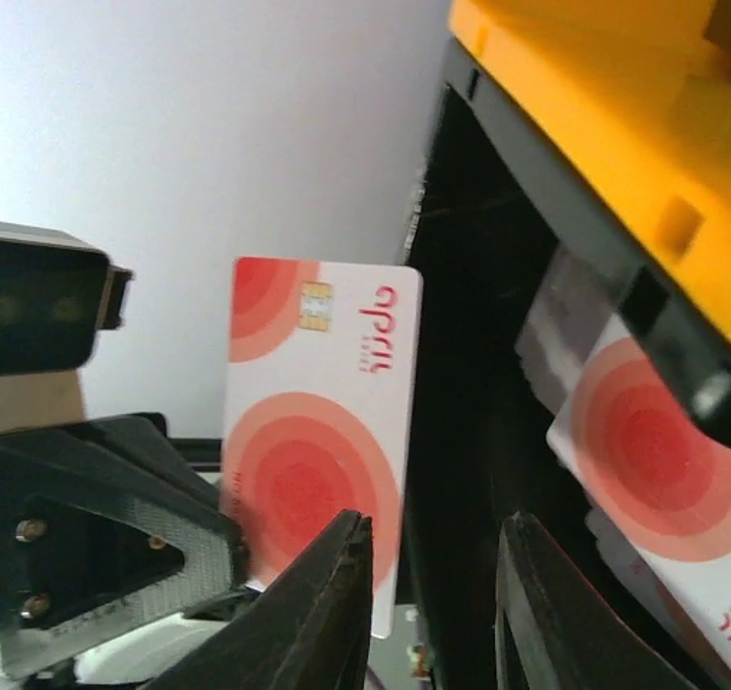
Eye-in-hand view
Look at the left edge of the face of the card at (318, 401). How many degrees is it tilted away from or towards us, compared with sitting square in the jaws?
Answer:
Away from us by 24°
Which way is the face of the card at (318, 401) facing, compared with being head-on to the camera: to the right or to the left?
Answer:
To the left
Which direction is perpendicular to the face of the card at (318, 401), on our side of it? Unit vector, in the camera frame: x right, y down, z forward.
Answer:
[-0.53, 0.07, -0.85]
